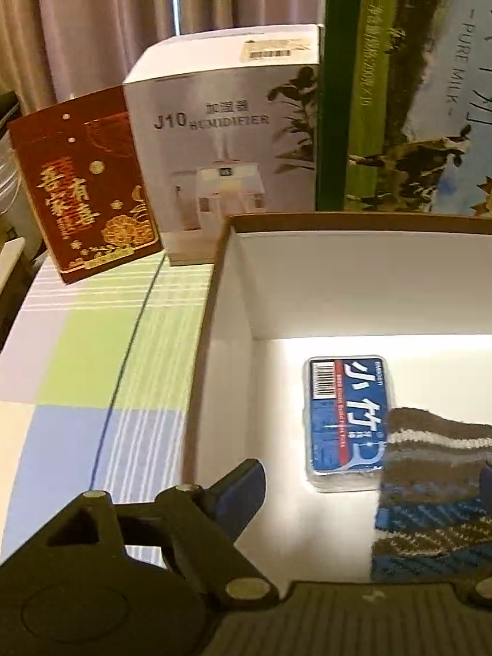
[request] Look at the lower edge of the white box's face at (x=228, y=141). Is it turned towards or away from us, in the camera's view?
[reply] Away
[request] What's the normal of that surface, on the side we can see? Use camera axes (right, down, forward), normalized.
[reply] (-0.05, 0.79, -0.61)
